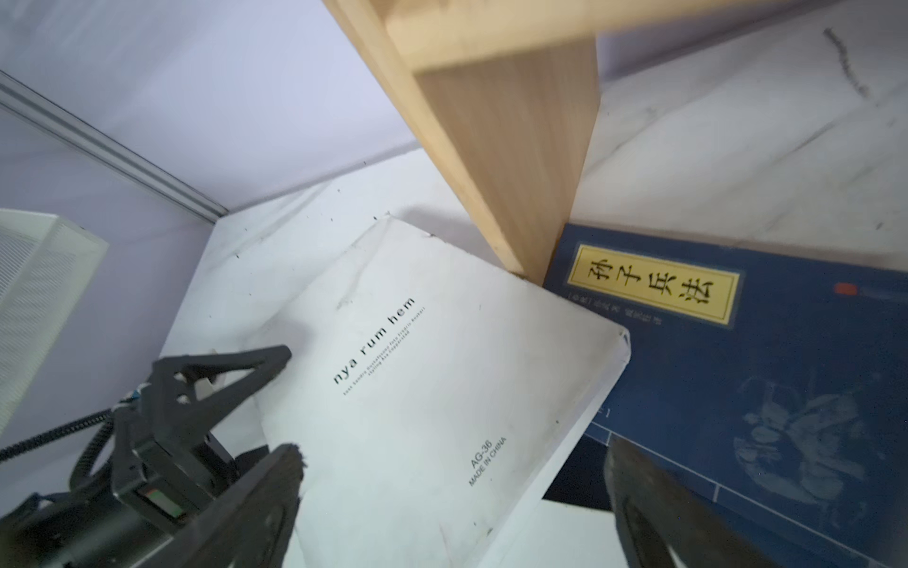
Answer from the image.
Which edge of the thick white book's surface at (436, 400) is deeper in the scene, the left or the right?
the left edge
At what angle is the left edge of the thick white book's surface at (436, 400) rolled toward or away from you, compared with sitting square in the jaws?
away from me by 23 deg
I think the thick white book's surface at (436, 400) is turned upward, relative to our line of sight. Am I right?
yes
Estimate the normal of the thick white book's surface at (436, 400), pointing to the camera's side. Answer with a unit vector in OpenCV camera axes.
[-0.37, -0.59, -0.71]
